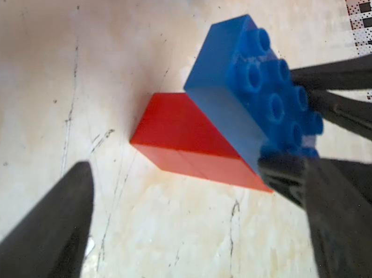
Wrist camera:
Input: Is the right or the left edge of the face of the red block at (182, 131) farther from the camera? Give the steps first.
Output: Normal (right, down, forward): x=-0.57, y=-0.43, z=-0.70
Result: Left.
